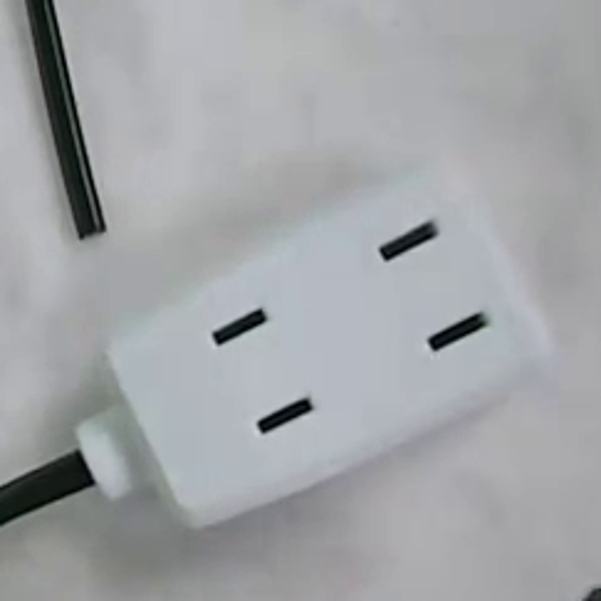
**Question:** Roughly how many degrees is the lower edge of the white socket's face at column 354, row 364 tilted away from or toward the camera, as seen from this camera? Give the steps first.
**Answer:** Normal (right, down, forward): (0.01, -0.14, -0.99)
Result: Toward by 5°.

